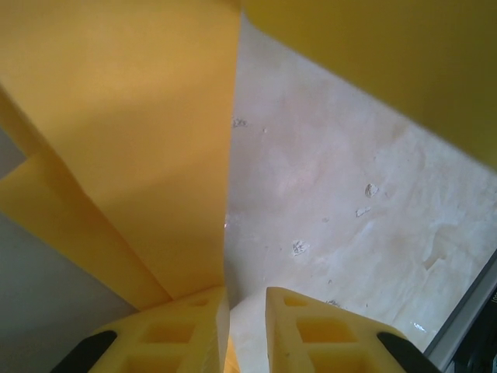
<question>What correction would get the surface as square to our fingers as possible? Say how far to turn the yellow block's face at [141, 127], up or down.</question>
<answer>Turn it 14 degrees down.</answer>
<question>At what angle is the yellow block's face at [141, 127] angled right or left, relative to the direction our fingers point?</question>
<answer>40 degrees right.</answer>
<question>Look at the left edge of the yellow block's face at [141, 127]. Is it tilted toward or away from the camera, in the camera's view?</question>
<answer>Toward.</answer>
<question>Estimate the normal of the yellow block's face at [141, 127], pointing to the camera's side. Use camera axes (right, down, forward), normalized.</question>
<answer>[0.64, 0.16, -0.75]</answer>
